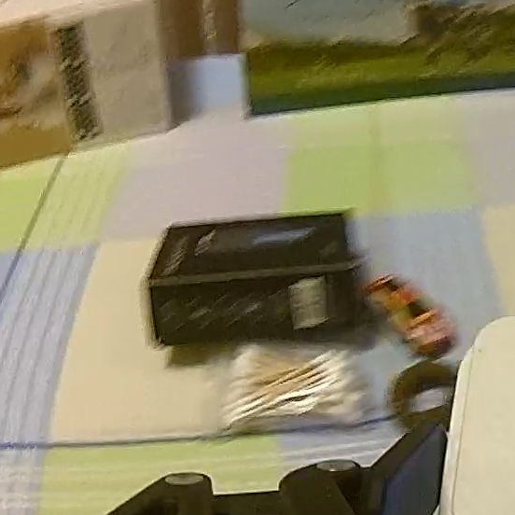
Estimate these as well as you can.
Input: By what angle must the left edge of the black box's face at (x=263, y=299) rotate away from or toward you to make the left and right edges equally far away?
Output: turn it 4° toward me
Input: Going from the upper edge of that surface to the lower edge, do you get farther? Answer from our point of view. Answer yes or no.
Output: yes
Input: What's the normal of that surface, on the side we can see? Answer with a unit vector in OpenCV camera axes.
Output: x=-0.08, y=0.36, z=-0.93
